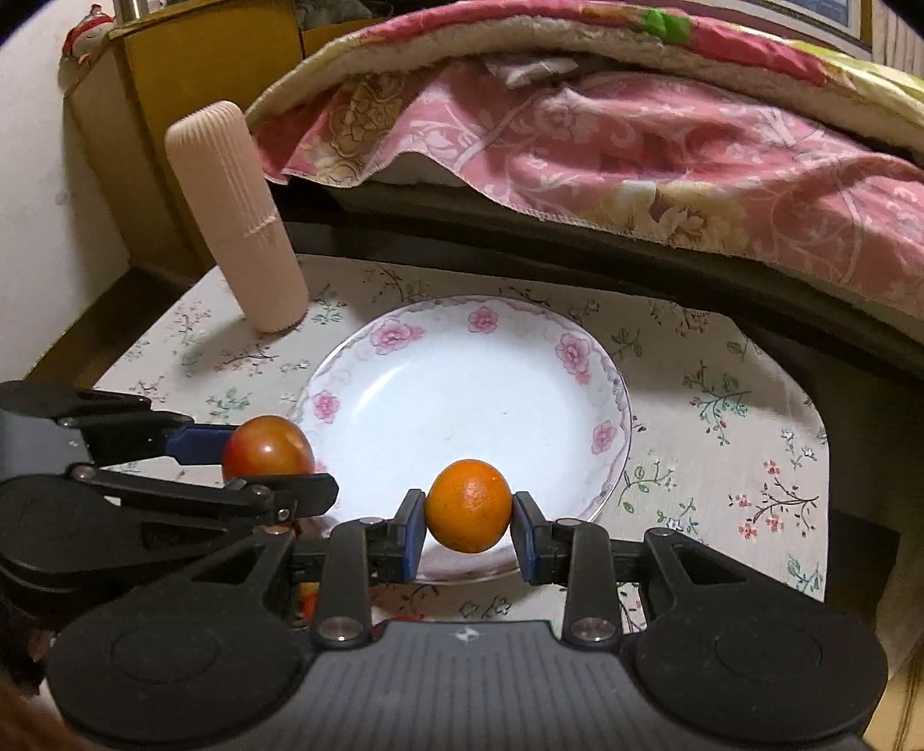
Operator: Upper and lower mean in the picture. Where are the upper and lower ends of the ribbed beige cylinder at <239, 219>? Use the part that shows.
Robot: <199, 110> and <287, 328>
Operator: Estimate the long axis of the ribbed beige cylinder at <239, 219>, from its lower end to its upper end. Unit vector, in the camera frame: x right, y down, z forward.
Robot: x=-0.09, y=-0.66, z=-0.75
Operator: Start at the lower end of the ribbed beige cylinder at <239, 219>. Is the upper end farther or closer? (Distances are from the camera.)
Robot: closer
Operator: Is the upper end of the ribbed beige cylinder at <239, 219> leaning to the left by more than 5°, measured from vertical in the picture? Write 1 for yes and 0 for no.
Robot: 1
